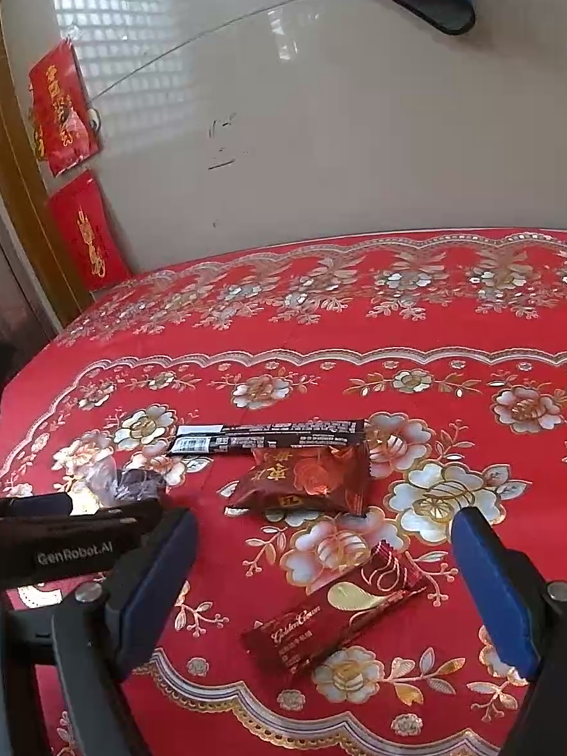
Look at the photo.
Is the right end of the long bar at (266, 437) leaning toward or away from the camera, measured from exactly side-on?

Toward

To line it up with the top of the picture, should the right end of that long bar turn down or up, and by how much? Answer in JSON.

{"turn": "down", "degrees": 3}

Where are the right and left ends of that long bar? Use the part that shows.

(365, 430) and (166, 442)

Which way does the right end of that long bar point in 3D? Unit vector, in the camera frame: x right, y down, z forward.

x=0.94, y=-0.10, z=-0.32

